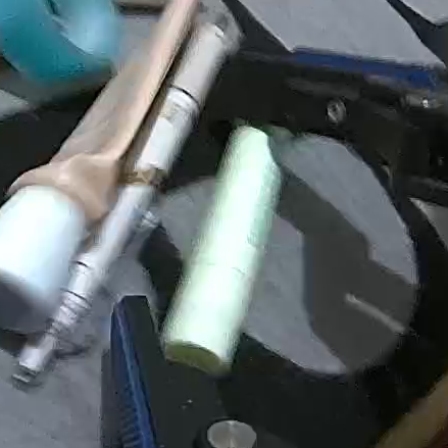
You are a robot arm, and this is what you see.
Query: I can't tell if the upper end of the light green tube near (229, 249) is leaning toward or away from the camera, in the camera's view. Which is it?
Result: away
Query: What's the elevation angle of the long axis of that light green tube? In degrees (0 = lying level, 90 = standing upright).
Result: 3°
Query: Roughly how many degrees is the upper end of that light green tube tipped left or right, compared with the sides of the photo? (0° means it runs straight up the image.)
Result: right by 17°
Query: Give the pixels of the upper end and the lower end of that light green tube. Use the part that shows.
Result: (262, 130) and (190, 368)
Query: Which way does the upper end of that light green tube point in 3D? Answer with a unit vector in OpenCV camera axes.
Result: (0.22, -0.69, 0.69)
